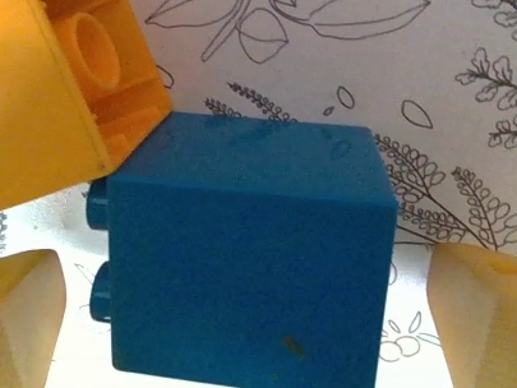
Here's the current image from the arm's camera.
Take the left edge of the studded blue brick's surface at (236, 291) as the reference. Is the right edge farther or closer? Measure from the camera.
Closer.

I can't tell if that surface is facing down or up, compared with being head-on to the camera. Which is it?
Down.

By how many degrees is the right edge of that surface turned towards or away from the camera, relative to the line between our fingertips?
8° towards the camera.

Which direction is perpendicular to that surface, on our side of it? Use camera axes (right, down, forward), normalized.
(-0.10, 0.43, -0.90)

